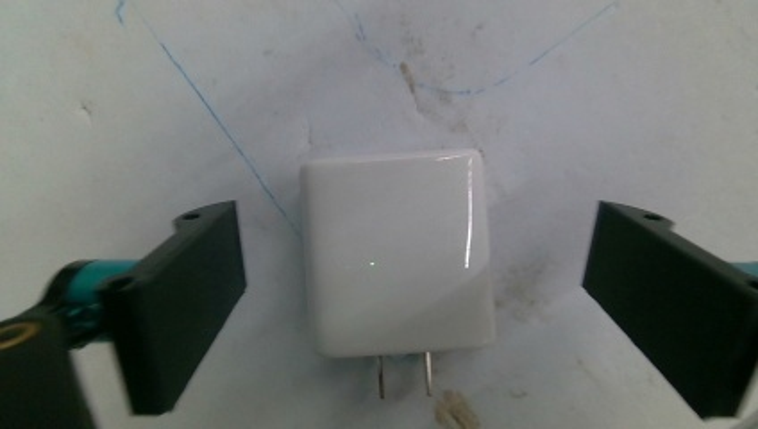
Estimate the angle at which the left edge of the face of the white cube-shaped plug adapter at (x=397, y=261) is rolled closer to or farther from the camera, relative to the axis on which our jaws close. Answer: 2° farther
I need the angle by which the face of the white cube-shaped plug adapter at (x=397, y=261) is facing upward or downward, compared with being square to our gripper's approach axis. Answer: 20° up
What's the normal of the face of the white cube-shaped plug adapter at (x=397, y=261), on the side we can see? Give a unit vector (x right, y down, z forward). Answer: x=-0.03, y=-0.04, z=-1.00
